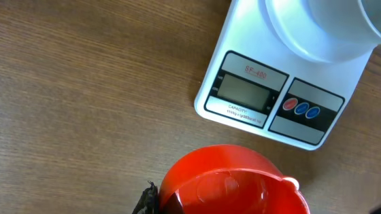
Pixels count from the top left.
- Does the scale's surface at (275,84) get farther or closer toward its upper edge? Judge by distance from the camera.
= closer
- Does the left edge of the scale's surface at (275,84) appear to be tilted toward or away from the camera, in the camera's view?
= toward
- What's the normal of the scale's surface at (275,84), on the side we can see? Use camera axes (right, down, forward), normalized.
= x=0.28, y=0.25, z=-0.93
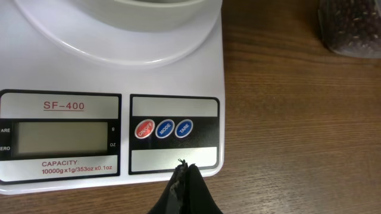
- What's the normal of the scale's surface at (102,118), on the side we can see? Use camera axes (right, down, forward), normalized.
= x=0.30, y=-0.04, z=-0.95
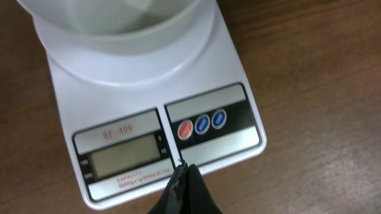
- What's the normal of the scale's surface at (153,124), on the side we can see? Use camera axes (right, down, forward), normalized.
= x=0.08, y=-0.10, z=-0.99
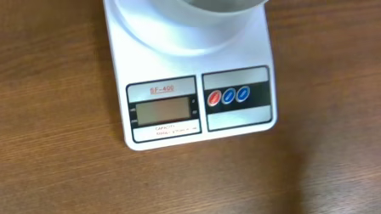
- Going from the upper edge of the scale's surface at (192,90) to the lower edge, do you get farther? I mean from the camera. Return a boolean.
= false
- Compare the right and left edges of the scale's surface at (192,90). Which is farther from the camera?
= right
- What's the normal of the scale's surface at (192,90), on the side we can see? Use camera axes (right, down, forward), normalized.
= x=0.37, y=-0.08, z=-0.93
